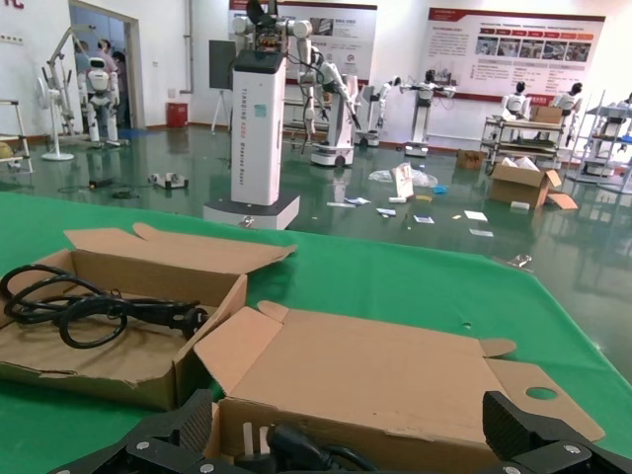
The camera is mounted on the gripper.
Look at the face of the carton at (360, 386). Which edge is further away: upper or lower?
the upper edge
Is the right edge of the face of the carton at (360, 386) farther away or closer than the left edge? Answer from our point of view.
farther away
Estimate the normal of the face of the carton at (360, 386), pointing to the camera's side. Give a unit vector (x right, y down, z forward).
x=0.14, y=-0.98, z=-0.15
